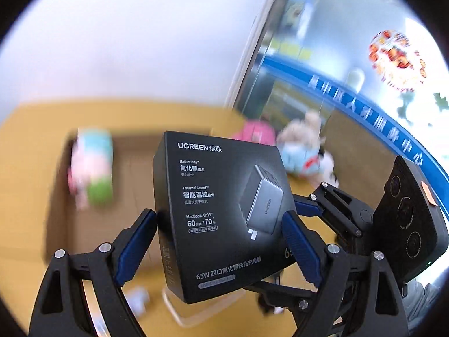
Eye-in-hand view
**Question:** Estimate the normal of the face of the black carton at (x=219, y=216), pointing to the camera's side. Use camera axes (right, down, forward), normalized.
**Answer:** x=0.48, y=-0.32, z=-0.81

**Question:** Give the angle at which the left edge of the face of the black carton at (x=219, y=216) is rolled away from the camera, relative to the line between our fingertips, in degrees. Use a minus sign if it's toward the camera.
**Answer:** -26

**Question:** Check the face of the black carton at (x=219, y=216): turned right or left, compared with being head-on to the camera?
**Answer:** right

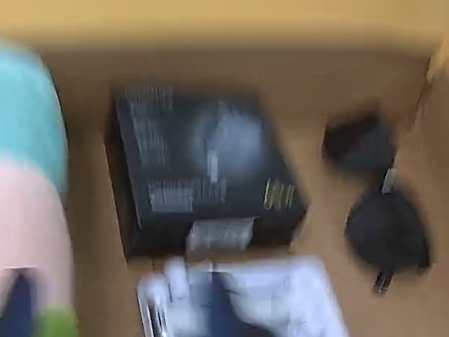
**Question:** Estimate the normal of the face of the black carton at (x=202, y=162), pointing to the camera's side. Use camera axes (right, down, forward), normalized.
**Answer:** x=0.29, y=-0.65, z=-0.70

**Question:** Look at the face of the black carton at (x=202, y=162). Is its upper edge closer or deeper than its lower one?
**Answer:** deeper

